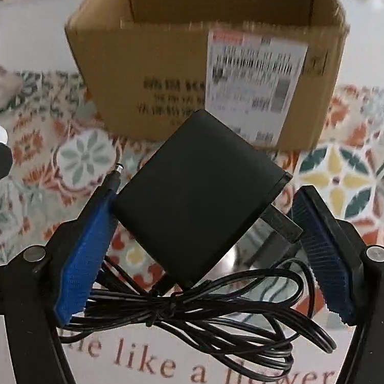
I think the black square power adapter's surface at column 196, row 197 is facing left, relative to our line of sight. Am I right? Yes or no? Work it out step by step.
Normal (right, down, forward): (-0.20, -0.11, -0.97)
Result: Yes

